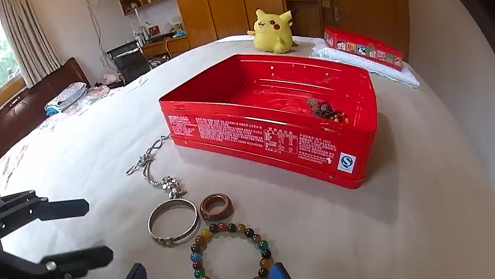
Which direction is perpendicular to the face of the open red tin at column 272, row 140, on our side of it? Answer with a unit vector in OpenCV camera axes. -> x=-0.42, y=0.51, z=-0.75
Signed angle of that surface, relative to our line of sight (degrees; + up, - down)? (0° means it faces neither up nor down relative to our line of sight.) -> -33
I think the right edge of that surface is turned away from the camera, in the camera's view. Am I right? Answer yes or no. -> no
